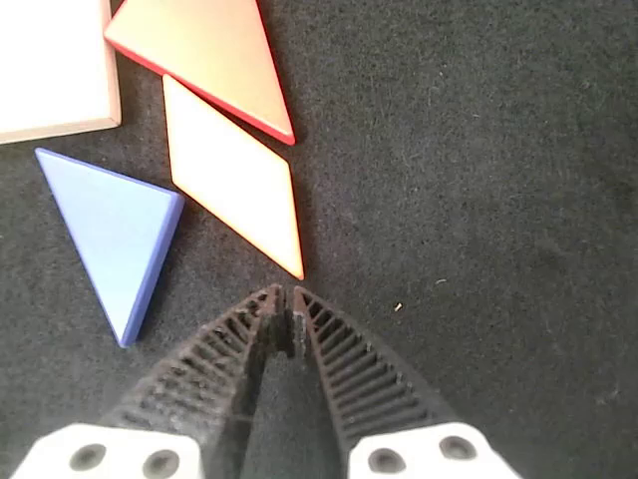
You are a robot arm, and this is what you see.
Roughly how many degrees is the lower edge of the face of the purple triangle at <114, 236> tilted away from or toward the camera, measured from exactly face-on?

3 degrees toward

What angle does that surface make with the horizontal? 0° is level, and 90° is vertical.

3 degrees

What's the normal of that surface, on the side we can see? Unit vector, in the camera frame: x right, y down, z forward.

[0.01, -0.03, -1.00]

